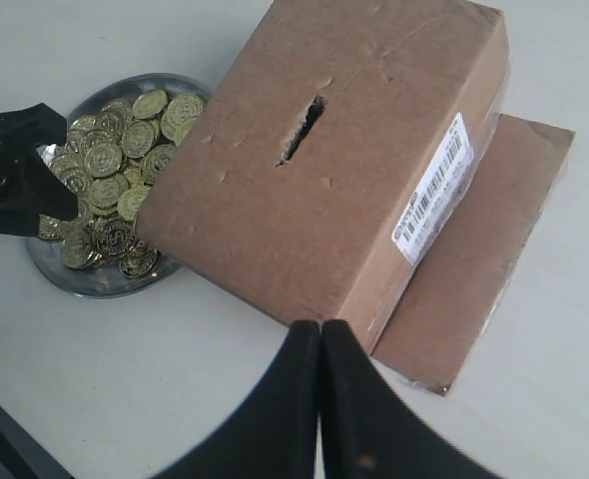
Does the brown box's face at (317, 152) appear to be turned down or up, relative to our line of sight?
Up
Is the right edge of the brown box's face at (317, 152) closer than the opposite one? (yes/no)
Yes
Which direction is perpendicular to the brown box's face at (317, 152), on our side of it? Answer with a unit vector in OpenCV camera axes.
[-0.31, -0.31, -0.90]
